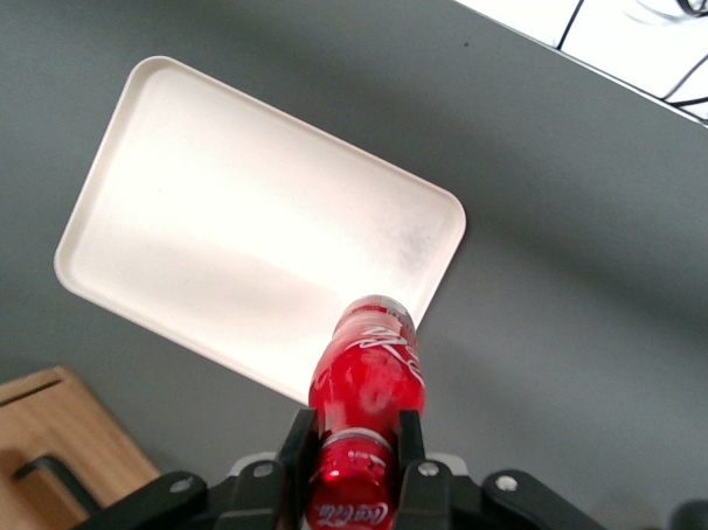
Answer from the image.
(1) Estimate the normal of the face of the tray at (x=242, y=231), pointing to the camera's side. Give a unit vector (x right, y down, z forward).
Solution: [-0.07, 0.05, -1.00]
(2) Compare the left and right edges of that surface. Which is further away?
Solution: left
